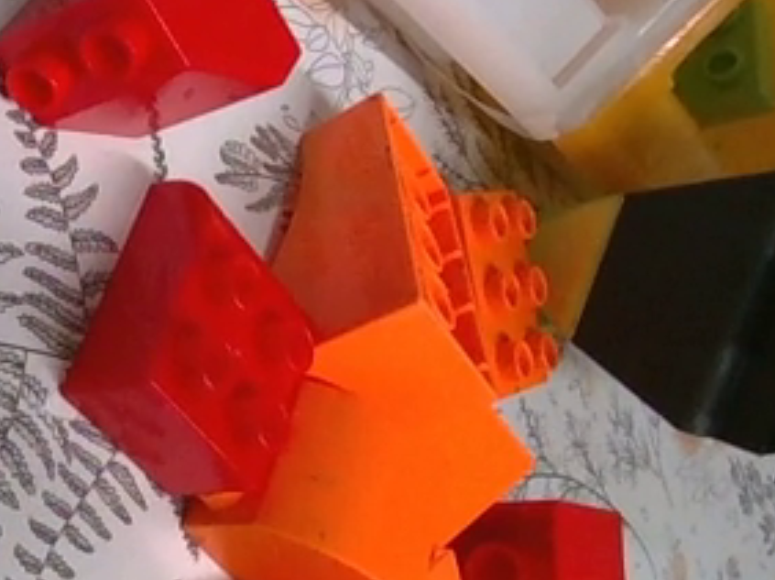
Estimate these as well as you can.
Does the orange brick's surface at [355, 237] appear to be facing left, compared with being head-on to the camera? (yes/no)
yes

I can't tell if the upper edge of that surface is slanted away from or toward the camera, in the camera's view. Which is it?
away

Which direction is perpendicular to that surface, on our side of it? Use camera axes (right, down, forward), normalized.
x=-0.46, y=-0.61, z=-0.64

